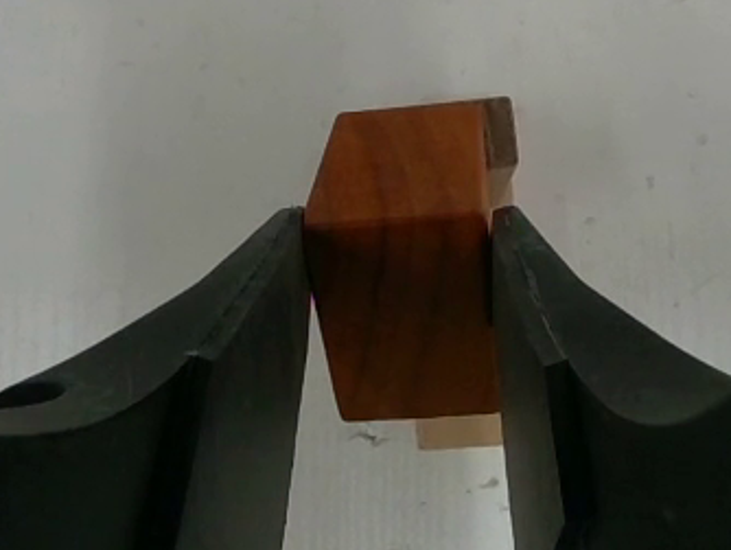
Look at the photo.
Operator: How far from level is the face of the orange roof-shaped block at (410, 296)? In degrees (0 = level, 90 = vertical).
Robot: 39 degrees
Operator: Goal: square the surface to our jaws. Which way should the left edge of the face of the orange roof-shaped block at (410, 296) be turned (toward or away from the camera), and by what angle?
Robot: Turn it 1 degree away from the camera
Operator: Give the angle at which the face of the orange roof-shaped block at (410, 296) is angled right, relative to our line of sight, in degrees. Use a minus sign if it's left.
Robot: 0
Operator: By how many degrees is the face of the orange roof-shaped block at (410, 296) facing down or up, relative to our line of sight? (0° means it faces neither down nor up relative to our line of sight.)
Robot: 36 degrees down
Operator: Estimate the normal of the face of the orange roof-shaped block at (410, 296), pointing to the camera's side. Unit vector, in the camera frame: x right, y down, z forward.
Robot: (-0.05, 0.57, -0.82)
